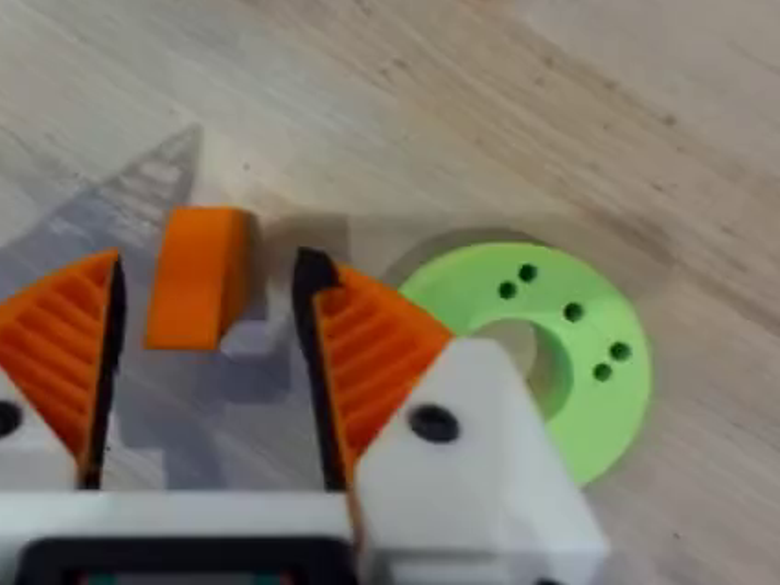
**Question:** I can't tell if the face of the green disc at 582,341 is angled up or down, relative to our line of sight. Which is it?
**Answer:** Down

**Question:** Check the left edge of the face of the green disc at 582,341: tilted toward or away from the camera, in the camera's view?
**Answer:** Toward the camera

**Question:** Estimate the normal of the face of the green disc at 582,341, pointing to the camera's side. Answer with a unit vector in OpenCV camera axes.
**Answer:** [0.12, 0.07, -0.99]

